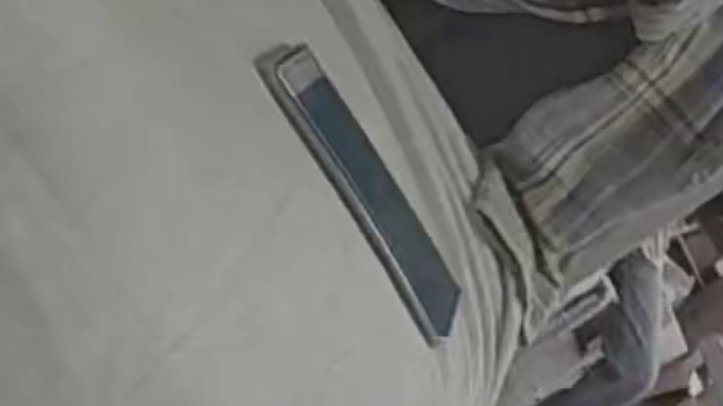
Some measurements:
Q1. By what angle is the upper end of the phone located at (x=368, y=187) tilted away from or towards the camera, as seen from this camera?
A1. 7 degrees towards the camera

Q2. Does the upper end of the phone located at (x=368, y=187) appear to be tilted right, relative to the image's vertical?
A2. No

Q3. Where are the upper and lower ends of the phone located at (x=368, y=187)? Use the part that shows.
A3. (x=274, y=47) and (x=453, y=335)

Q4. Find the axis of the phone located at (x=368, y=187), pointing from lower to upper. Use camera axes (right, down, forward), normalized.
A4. (-0.54, -0.83, -0.13)

